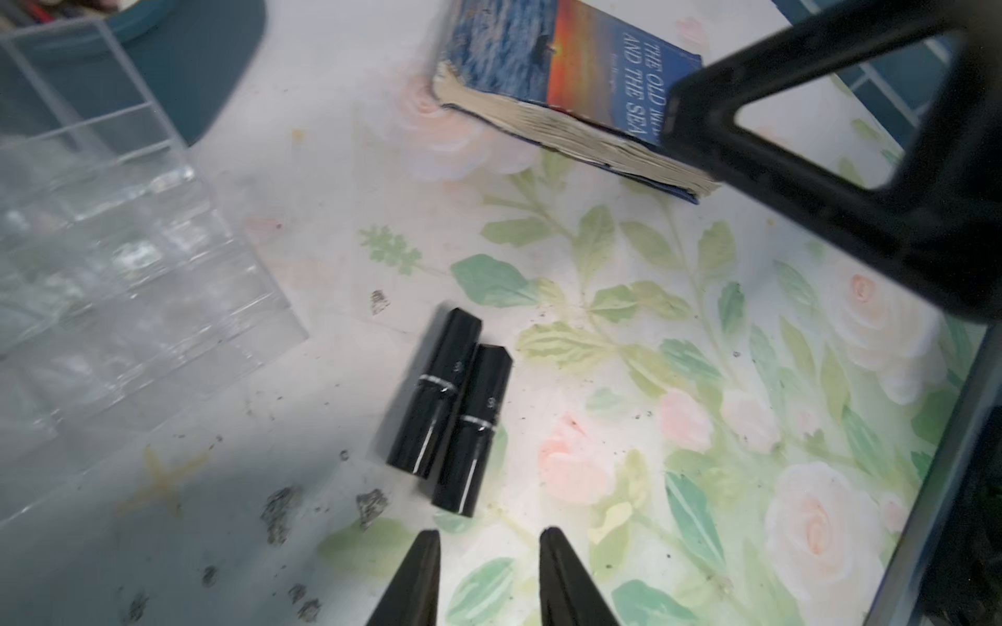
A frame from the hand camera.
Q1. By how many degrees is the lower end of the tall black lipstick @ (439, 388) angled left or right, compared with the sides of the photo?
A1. 21 deg left

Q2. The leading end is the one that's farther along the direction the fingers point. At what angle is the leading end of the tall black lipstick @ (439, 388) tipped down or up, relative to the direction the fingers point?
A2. 41 deg up

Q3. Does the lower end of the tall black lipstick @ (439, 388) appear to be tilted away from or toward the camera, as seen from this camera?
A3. toward the camera

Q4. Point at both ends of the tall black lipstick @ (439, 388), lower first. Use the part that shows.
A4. (406, 471) and (468, 312)

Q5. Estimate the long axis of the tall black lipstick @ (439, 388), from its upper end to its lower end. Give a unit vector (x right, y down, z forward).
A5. [-0.33, 0.85, -0.41]

